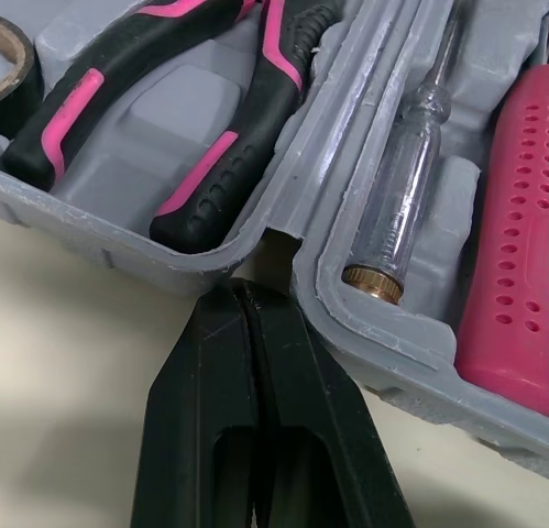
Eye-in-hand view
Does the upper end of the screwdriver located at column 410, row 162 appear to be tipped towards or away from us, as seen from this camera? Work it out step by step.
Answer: Ends: upper column 462, row 0; lower column 368, row 295
Axis, lower to upper (right, down, forward): (0.36, -0.80, 0.49)
Result: away
